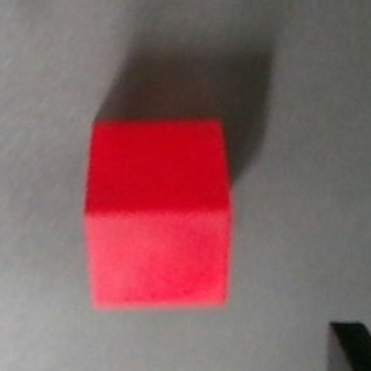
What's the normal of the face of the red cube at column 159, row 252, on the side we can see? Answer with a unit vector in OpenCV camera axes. x=0.05, y=0.65, z=-0.76
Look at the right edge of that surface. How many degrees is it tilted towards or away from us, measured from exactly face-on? 1 degree away
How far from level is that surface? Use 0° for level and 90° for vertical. 2 degrees
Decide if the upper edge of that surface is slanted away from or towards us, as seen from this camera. towards
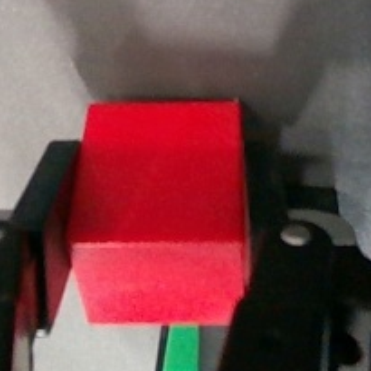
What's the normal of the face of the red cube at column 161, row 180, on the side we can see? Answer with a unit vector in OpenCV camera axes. x=-0.03, y=-0.49, z=-0.87
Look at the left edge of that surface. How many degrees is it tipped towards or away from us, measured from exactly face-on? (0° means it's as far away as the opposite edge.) 4 degrees away
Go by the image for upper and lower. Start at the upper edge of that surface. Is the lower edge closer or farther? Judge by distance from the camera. closer
